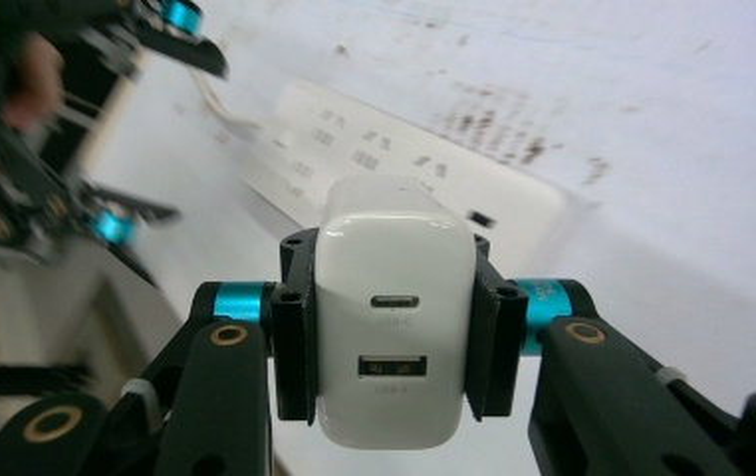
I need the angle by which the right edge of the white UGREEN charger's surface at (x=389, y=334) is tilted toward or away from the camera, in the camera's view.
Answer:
away by 6 deg
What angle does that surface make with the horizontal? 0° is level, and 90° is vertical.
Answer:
46 deg
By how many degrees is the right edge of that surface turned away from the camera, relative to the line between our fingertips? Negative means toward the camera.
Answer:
-1
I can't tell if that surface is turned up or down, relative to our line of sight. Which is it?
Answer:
down
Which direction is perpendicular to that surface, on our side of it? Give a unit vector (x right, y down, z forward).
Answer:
x=0.08, y=0.25, z=-0.97
